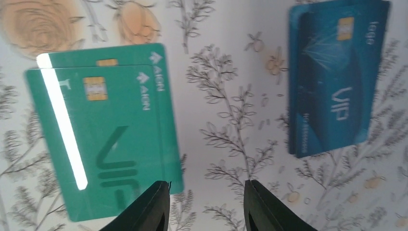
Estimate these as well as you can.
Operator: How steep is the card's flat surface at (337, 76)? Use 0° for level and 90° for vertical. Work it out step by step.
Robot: Normal (right, down, forward): [0.19, 0.33, -0.93]
Up: [0.19, 0.33, -0.92]
Result: 0°
